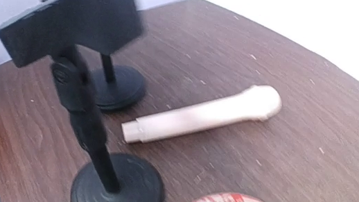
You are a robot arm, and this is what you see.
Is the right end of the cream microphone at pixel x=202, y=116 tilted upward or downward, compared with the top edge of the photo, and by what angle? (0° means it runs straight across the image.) up by 13 degrees
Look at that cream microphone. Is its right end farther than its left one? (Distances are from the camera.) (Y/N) Y
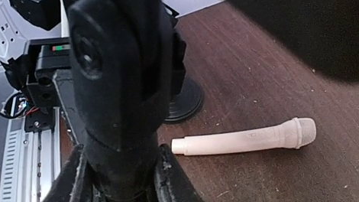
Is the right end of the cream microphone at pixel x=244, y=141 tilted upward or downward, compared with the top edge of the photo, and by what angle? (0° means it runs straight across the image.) up by 7 degrees
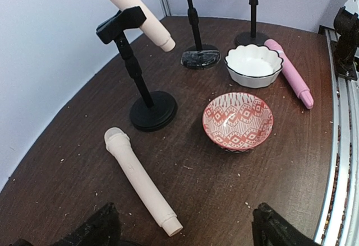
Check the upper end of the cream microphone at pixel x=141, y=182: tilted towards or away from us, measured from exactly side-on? away
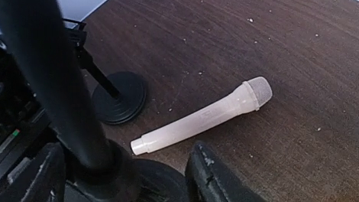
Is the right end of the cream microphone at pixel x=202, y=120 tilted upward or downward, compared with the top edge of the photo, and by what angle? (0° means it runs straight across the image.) up by 26 degrees
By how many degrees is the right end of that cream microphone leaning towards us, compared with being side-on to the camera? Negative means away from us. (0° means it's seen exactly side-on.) 6
